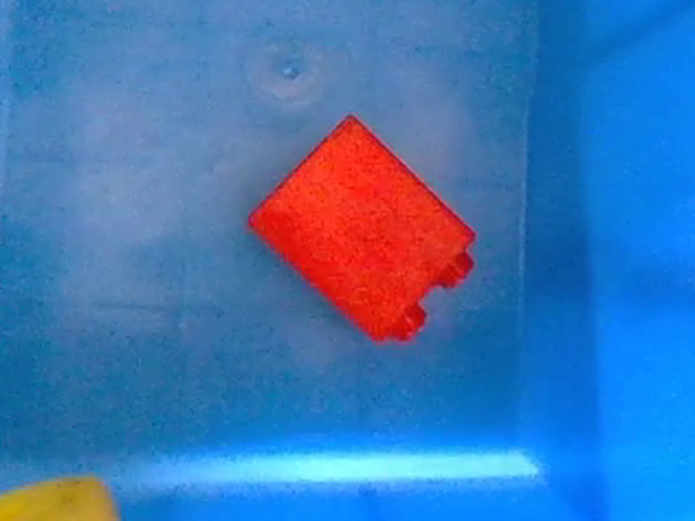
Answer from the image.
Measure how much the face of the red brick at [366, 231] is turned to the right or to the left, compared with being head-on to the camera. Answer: 6° to the right
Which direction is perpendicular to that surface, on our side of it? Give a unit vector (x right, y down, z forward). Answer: (0.09, 0.03, -1.00)
